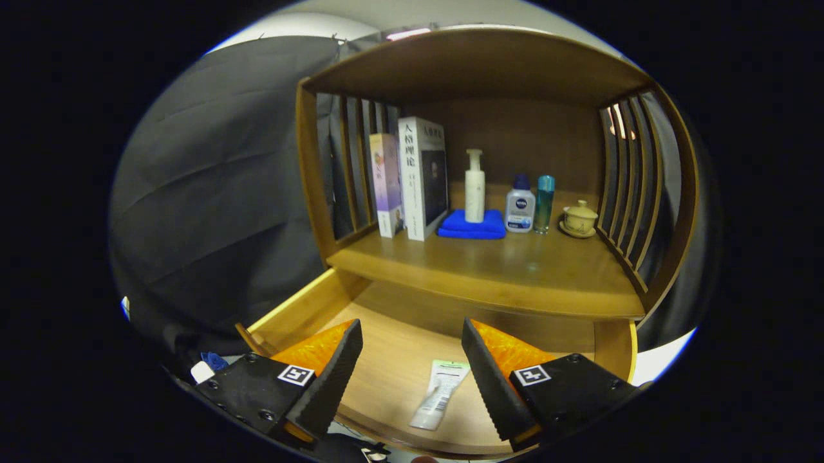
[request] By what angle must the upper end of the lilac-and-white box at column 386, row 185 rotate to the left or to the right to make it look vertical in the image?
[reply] Turn it right by 6 degrees.
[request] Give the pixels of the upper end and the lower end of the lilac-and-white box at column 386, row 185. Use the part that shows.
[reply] column 381, row 133 and column 392, row 237
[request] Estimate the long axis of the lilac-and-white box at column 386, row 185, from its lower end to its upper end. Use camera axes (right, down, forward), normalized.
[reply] [-0.07, -0.93, -0.36]
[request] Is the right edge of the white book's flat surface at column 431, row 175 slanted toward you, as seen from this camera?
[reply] No.
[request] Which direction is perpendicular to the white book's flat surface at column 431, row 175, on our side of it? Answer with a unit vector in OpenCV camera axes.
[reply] [0.87, 0.11, -0.48]
